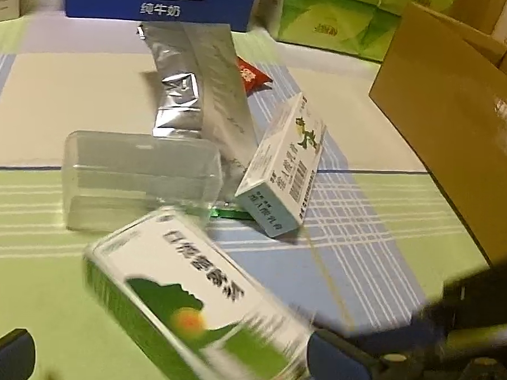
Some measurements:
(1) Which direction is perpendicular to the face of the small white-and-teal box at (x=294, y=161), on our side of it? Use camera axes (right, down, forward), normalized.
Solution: [0.73, -0.38, -0.57]
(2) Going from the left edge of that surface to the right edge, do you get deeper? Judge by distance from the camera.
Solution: yes
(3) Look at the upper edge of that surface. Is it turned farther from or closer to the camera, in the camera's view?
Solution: farther
